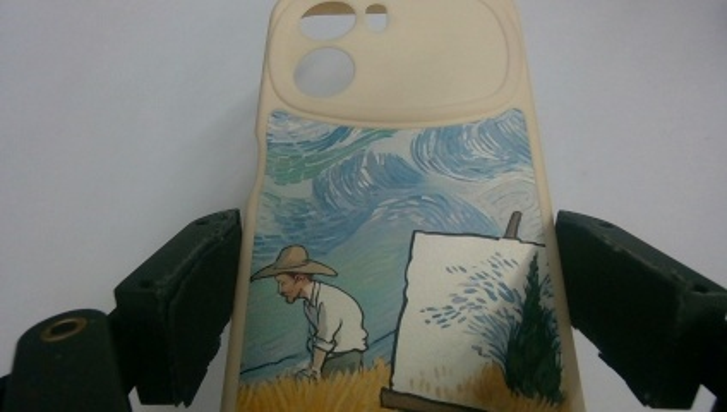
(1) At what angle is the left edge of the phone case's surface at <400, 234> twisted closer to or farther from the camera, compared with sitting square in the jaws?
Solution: 1 deg farther
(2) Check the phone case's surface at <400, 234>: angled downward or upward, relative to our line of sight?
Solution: up
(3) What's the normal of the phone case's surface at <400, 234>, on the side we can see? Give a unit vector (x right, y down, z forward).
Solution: (-0.02, -0.34, -0.94)
